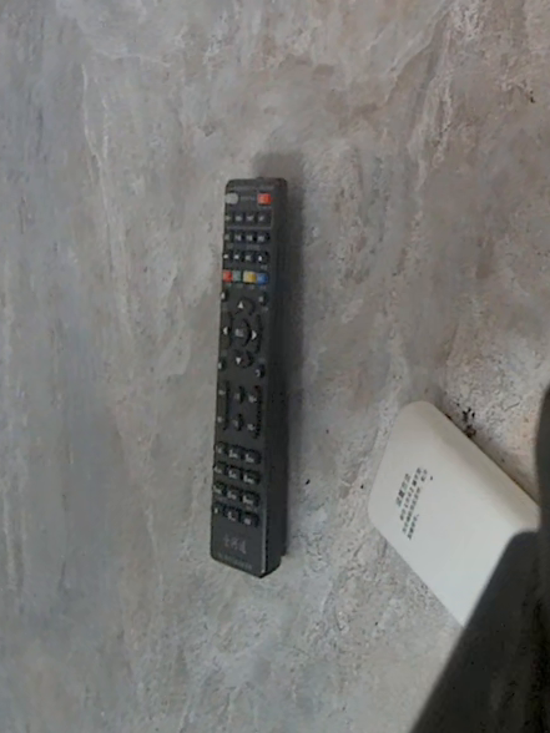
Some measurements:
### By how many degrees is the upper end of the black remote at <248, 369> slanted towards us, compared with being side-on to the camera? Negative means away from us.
8

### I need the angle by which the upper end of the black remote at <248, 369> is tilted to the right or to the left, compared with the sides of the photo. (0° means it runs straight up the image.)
right by 1 degree

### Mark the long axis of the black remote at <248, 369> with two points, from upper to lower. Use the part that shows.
<252, 177> and <245, 581>

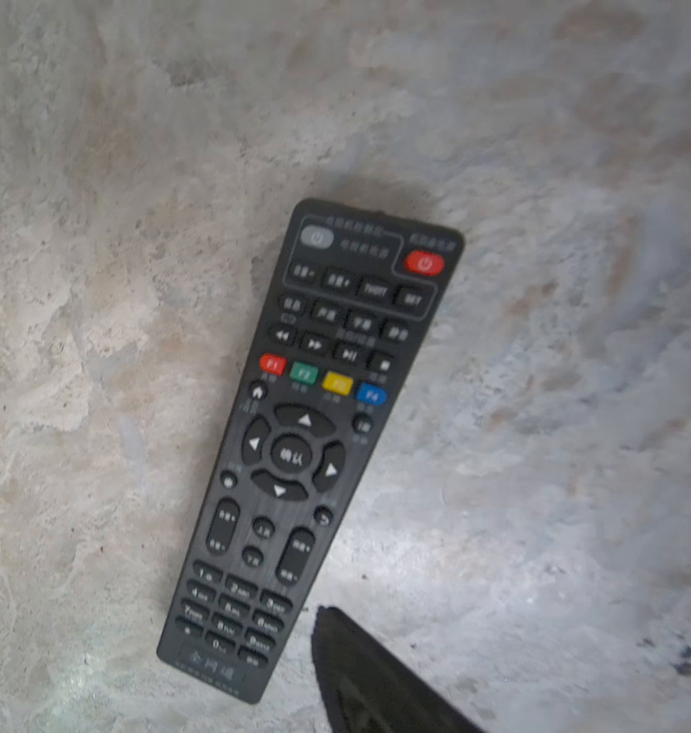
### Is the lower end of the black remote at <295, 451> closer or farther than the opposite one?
farther

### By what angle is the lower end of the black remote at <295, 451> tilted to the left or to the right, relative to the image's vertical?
left by 20 degrees

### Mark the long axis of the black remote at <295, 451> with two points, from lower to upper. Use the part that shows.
<208, 691> and <383, 211>

